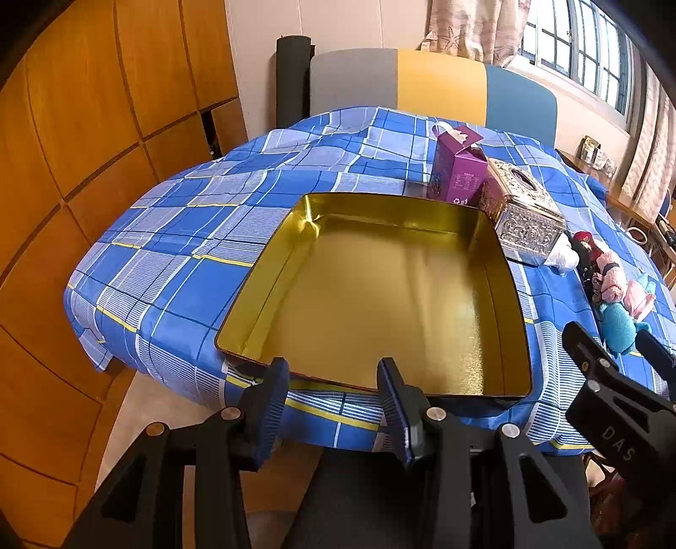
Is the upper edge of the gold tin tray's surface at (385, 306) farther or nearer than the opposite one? farther
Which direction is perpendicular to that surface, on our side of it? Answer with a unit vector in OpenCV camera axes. x=-0.06, y=-0.70, z=-0.72
